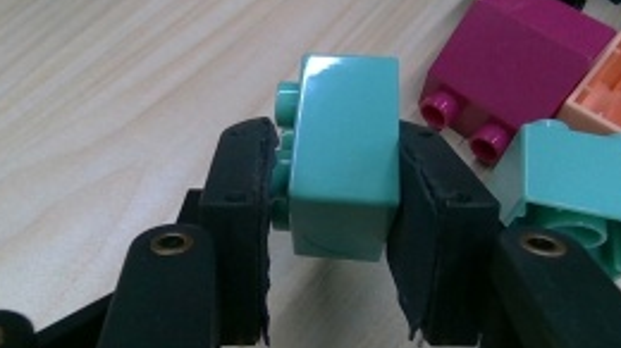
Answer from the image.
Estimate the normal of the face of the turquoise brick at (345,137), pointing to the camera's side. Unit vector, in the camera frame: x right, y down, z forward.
[-0.02, -0.45, -0.89]

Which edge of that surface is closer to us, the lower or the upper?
the lower edge

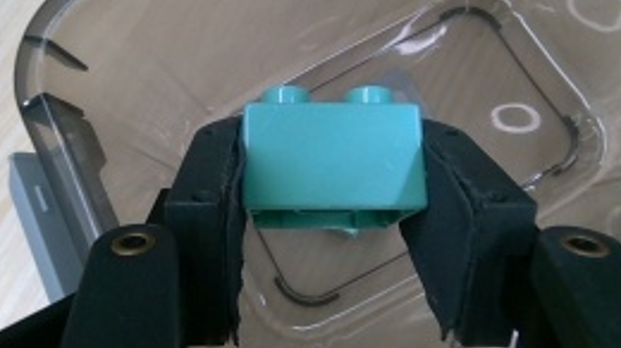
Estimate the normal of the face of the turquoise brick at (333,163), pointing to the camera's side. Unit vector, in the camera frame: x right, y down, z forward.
[0.03, -0.12, -0.99]

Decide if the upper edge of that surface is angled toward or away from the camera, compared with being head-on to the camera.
away from the camera

